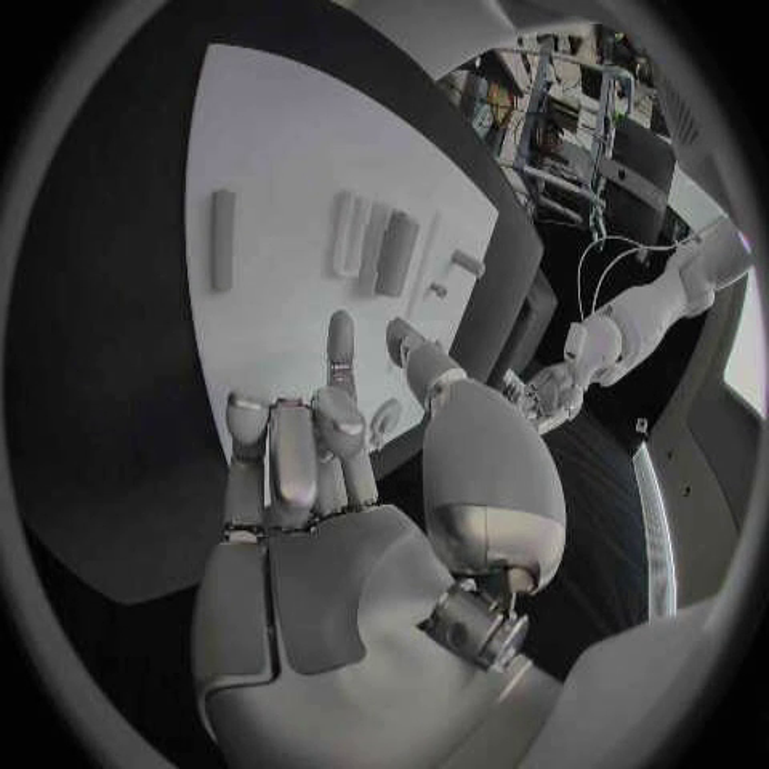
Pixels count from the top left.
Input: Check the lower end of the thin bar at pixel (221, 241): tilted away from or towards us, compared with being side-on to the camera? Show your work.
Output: Ends: lower (221, 292); upper (224, 189)
Axis, upper to lower (right, down, forward): [-0.28, 0.79, 0.54]
Result: away
